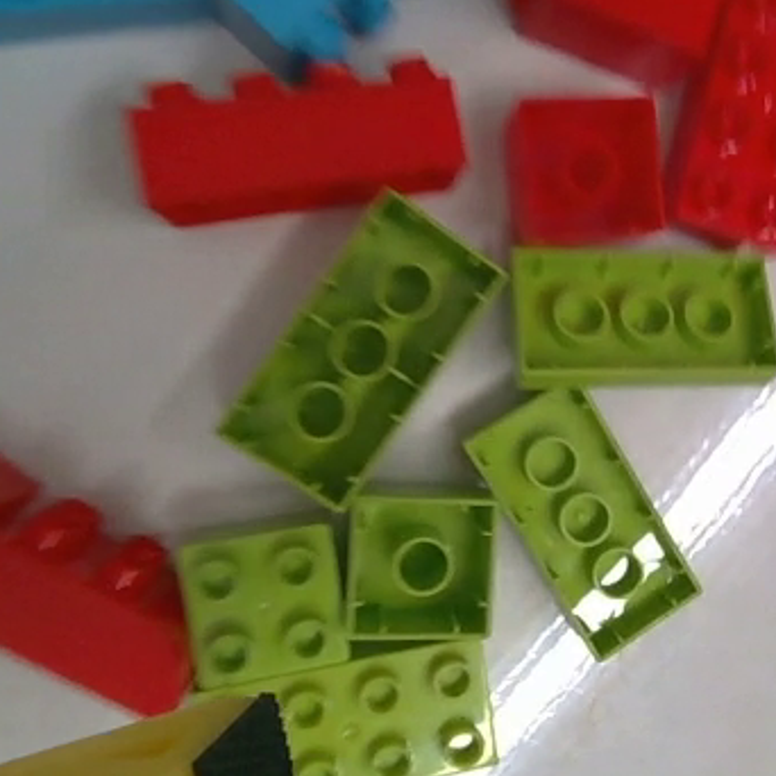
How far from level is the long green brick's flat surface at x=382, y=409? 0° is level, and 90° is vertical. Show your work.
Normal (right, down, forward): [0.01, -0.02, -1.00]
Up: [0.03, 0.03, -1.00]
Result: 3°
